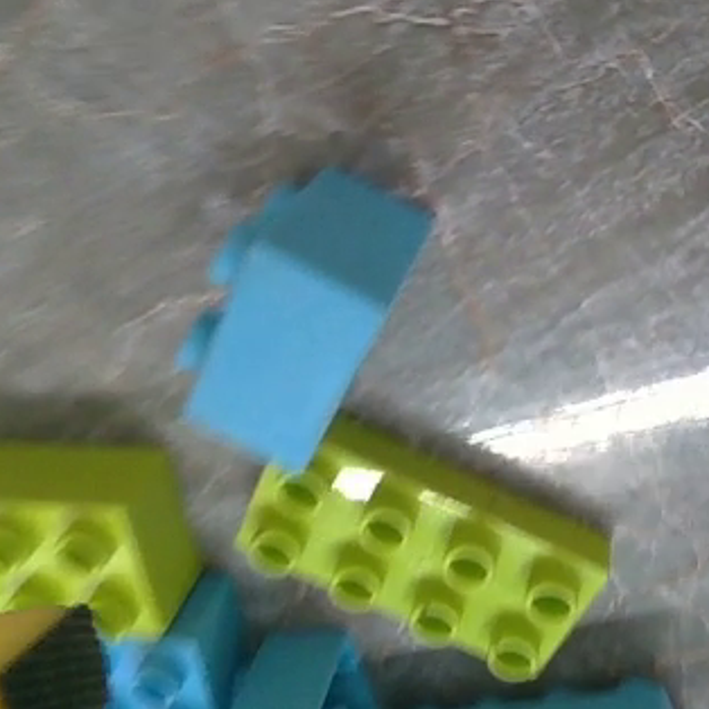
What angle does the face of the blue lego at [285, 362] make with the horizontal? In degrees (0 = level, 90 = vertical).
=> 1°
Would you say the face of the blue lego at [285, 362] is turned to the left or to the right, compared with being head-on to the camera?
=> left
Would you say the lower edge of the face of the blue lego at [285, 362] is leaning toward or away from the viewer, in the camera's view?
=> away
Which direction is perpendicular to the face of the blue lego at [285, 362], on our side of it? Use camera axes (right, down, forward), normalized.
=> x=-0.28, y=0.50, z=-0.82
